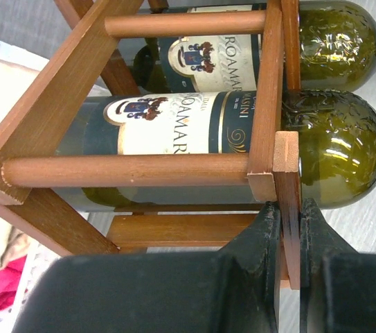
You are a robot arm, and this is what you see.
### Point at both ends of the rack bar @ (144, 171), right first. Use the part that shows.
(248, 170) and (1, 172)

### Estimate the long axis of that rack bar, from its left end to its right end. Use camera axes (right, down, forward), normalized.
x=0.92, y=-0.01, z=-0.40

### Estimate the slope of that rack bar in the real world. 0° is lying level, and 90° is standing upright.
2°

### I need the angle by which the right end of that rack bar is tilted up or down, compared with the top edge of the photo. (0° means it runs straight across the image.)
0°

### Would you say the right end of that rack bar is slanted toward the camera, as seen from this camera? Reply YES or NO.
YES

